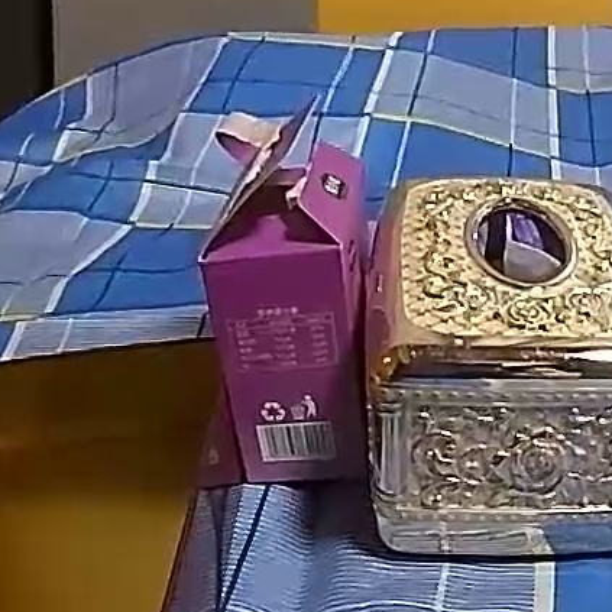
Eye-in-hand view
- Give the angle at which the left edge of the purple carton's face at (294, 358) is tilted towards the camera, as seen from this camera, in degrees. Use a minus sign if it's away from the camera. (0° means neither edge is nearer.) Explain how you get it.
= Normal (right, down, forward): [-0.09, 0.47, -0.88]
Result: -6
